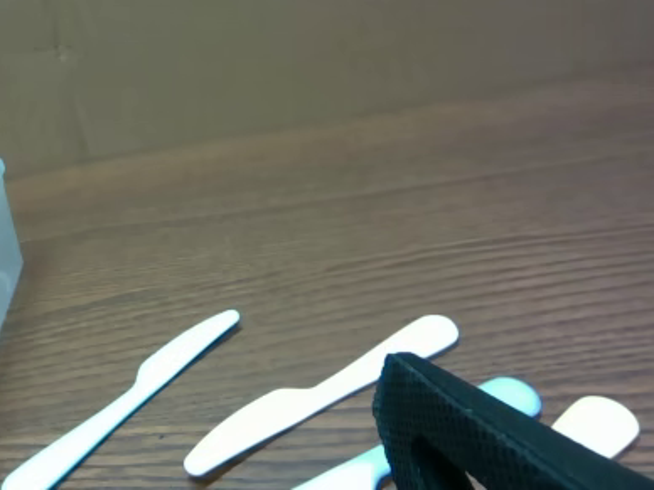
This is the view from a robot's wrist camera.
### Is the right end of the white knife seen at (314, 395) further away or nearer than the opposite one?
Further away.

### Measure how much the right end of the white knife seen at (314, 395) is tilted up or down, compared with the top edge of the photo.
27 deg up.

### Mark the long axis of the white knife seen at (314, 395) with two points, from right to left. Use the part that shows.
(453, 322) and (183, 463)

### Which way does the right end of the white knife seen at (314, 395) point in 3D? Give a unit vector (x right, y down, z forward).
(0.78, -0.38, 0.50)

